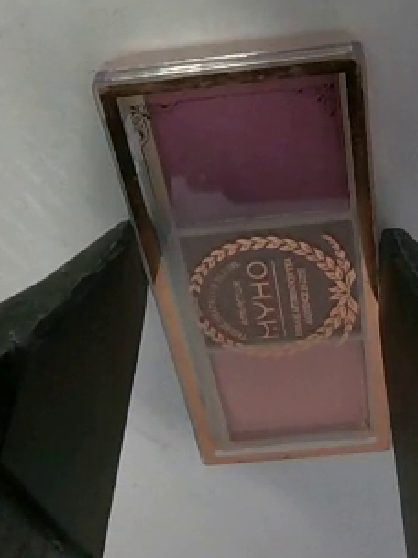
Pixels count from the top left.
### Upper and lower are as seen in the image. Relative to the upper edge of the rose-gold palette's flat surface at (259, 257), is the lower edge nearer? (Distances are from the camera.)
nope

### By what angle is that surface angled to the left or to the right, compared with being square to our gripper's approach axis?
0°

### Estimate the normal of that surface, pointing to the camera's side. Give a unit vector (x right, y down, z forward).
[-0.09, 0.64, -0.76]

